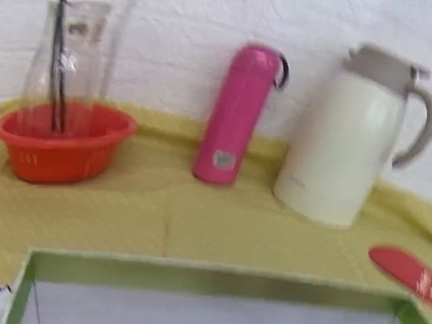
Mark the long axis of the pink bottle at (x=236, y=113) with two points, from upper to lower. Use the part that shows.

(x=268, y=47) and (x=208, y=183)

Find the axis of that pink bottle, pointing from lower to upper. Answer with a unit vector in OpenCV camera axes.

(0.32, -0.92, -0.23)

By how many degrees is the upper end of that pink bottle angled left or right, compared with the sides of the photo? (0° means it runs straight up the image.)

right by 23°

